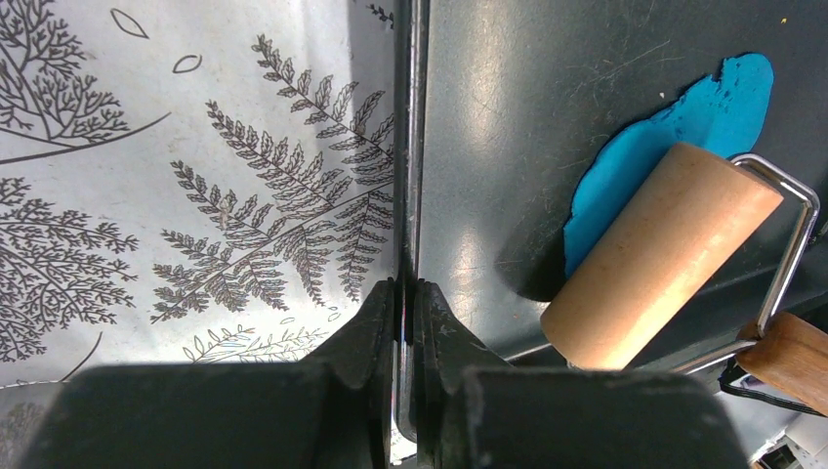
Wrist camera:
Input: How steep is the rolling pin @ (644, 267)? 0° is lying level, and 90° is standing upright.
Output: 1 degree
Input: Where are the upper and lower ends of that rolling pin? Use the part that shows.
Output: (735, 164) and (564, 357)
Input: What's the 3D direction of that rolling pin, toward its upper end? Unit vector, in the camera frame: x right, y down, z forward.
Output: x=0.50, y=-0.80, z=-0.35
